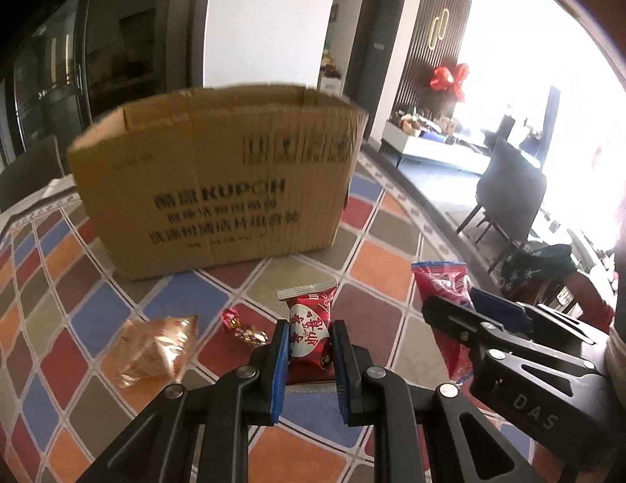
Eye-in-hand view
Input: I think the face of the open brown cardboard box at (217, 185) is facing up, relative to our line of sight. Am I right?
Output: no
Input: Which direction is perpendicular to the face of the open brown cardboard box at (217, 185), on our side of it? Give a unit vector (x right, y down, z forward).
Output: [0.32, 0.70, -0.64]
